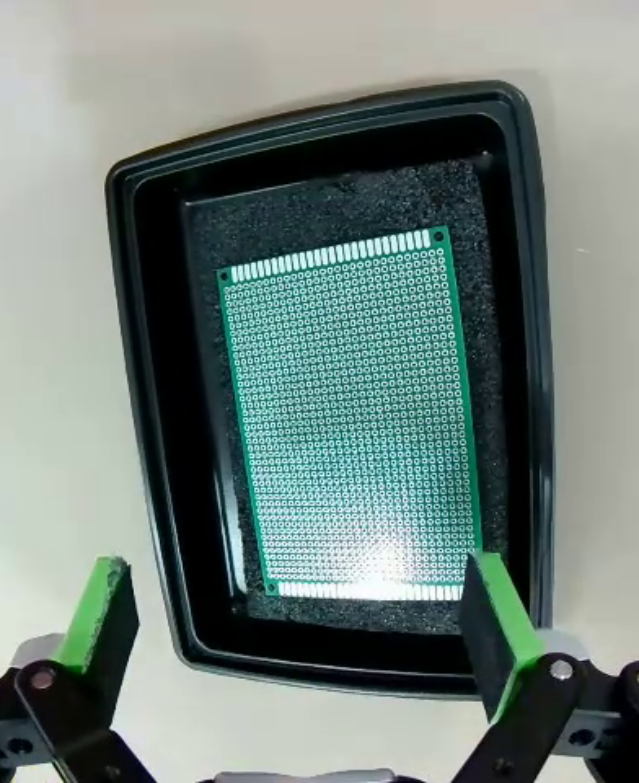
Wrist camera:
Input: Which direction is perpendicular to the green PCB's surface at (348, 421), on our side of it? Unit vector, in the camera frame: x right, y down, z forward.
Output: x=-0.31, y=0.14, z=-0.94
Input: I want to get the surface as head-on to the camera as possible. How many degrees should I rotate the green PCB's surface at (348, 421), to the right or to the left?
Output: turn it 16 degrees right
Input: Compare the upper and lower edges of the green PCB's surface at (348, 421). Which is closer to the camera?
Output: upper
